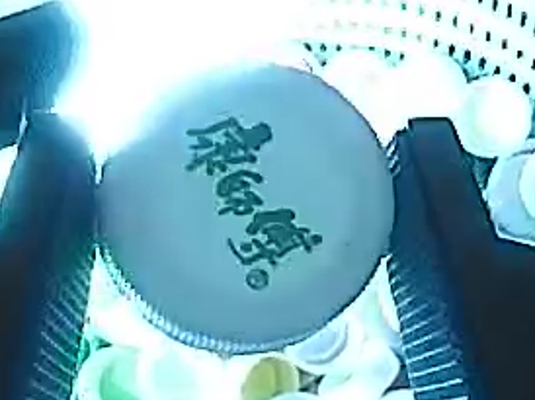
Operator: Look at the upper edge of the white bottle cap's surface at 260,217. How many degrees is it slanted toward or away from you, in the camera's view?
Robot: 7 deg toward
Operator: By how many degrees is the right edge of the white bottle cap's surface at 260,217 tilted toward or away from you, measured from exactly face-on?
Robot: 2 deg away
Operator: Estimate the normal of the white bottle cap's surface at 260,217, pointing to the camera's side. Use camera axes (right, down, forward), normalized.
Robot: [0.04, 0.10, -0.99]
